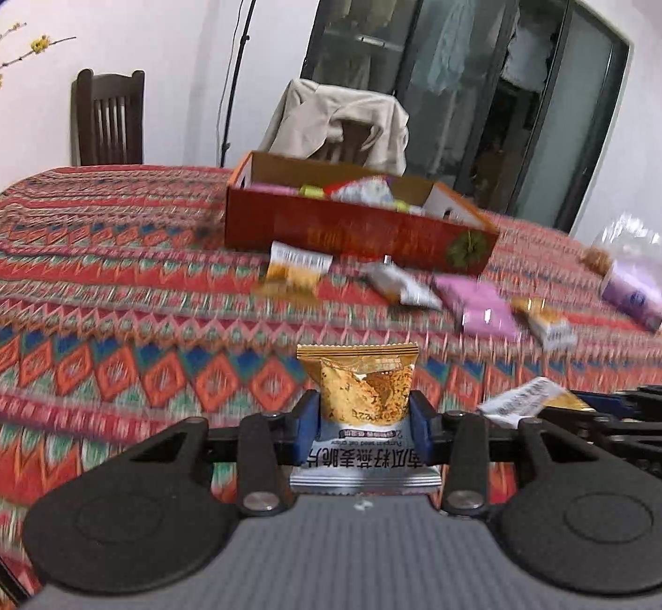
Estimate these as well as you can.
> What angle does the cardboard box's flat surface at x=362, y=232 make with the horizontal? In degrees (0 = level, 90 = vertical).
87°.
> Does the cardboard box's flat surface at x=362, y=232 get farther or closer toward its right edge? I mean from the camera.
Farther.
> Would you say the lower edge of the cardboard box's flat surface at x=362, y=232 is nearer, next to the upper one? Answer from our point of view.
Nope.
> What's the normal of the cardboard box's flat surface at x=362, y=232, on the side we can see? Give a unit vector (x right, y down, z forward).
x=0.12, y=0.61, z=-0.78
